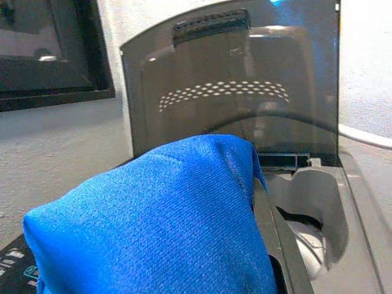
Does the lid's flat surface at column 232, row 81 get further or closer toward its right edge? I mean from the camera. Closer
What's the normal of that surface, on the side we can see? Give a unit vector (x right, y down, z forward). x=-0.39, y=0.27, z=-0.88
